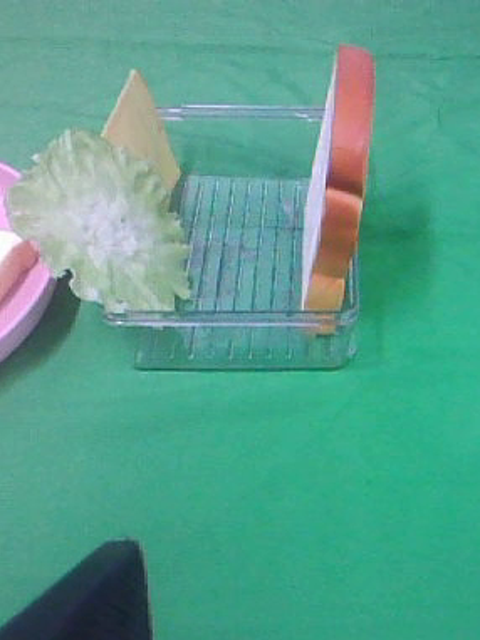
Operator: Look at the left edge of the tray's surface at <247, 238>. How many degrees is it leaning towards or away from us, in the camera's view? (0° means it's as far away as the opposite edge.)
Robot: 6° away from us
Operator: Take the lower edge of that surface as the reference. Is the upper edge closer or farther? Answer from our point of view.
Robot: Farther
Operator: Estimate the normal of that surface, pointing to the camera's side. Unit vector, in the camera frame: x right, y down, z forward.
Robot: (-0.08, -0.71, -0.70)
